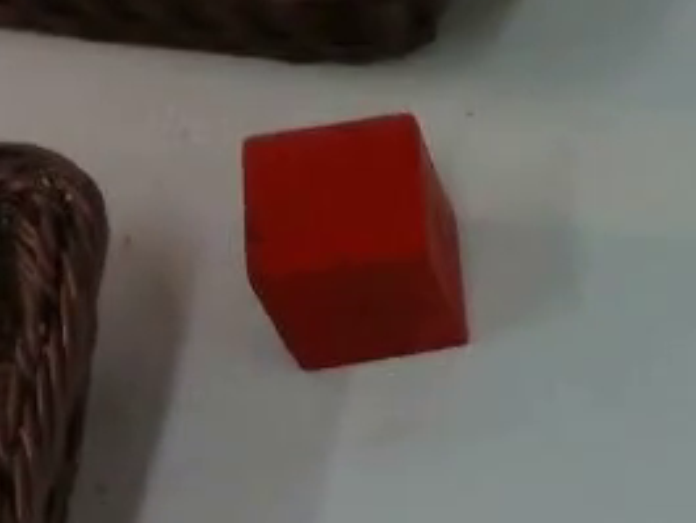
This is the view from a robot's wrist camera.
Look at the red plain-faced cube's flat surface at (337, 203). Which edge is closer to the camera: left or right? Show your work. Normal (right, down, forward): x=-0.26, y=-0.60, z=-0.76
Result: Right.
